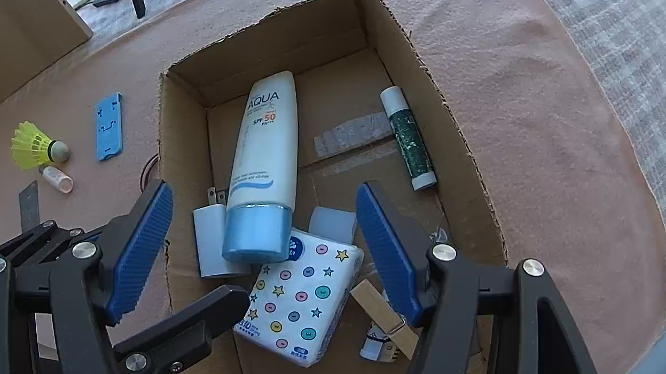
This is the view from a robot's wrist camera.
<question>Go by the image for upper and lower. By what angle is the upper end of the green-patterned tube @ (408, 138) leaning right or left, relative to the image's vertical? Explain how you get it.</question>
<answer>Ends: upper (387, 88); lower (428, 188)
Result: Left by 22 degrees.</answer>
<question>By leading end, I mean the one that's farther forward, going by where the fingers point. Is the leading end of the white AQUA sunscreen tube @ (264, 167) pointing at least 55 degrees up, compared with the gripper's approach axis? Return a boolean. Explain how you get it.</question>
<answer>Ends: upper (274, 69); lower (253, 265)
Axis, lower to upper (right, down, forward): (-0.02, -0.90, 0.44)
Fingers: (-0.20, -0.50, 0.84)
Result: False</answer>
